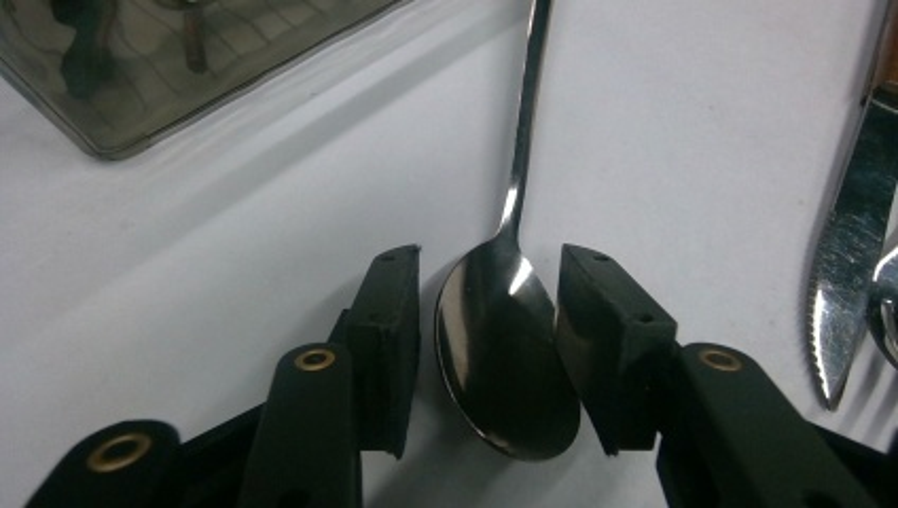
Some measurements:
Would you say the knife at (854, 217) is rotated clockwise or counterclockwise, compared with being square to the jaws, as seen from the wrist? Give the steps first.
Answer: Ends: upper (893, 2); lower (822, 407)
Axis, lower to upper (right, down, forward): x=0.45, y=-0.82, z=0.36
Fingers: x=0.00, y=-0.30, z=0.95
Result: Clockwise
